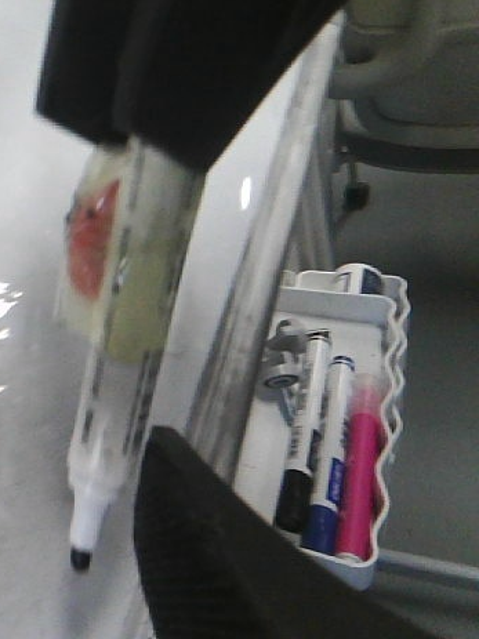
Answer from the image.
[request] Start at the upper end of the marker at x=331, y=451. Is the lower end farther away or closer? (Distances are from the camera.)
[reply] Closer
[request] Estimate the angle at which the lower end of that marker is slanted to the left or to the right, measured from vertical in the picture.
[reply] 7° to the left
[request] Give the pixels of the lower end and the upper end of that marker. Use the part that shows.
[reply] x=319, y=551 and x=343, y=356
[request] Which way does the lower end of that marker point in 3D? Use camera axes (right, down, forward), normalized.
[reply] [-0.19, 0.72, -0.67]
